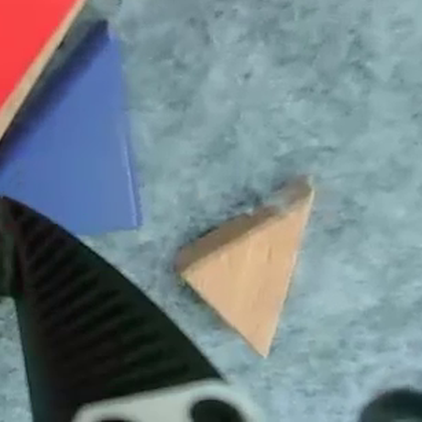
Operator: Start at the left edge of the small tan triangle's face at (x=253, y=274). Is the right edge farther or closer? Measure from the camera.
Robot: Farther.
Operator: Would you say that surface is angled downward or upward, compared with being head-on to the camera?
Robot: Downward.
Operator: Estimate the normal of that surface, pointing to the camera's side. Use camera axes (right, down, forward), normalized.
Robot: [0.19, 0.57, -0.80]
